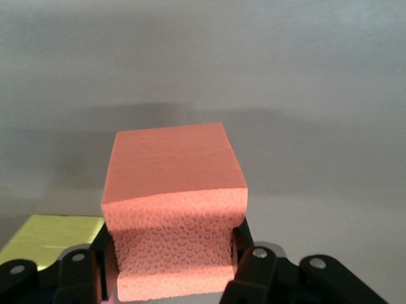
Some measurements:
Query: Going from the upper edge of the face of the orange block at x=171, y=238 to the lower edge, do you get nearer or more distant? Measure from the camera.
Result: More distant.
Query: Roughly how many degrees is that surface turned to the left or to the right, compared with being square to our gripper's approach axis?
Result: 5° right.
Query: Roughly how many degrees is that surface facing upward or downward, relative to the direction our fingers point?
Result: 13° down.
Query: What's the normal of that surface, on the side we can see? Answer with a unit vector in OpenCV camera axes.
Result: (0.11, 0.45, -0.89)
